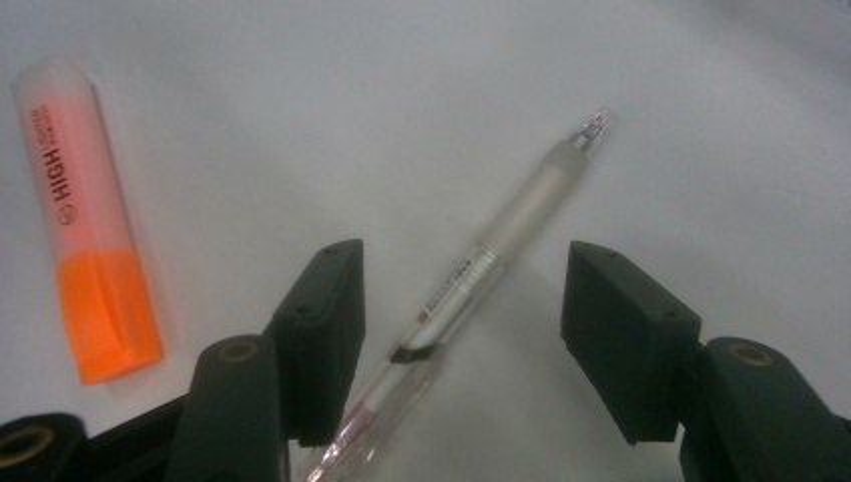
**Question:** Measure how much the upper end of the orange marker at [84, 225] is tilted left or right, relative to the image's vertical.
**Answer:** Left by 14 degrees.

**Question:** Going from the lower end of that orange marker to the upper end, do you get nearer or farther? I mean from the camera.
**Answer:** Farther.

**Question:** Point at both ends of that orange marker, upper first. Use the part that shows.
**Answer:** [43, 58] and [121, 375]

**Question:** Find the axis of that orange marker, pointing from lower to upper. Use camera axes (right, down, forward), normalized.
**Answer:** (-0.38, -0.90, 0.20)

